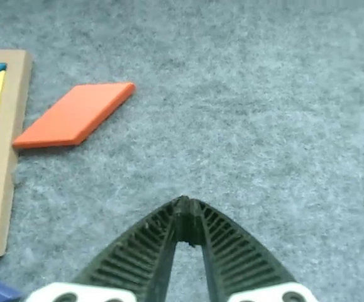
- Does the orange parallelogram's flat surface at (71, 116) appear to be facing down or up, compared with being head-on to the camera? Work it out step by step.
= Normal (right, down, forward): x=-0.06, y=-0.30, z=-0.95
Result: up
